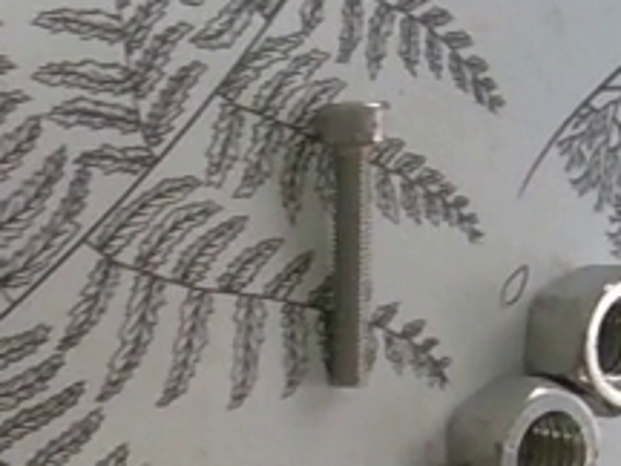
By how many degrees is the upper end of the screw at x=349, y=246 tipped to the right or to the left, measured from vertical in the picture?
1° to the right
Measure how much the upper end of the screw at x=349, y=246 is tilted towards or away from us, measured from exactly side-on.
6° towards us
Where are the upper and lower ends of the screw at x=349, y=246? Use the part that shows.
x=350, y=103 and x=347, y=387
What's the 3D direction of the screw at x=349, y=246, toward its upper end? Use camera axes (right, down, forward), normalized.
[-0.01, -1.00, -0.09]
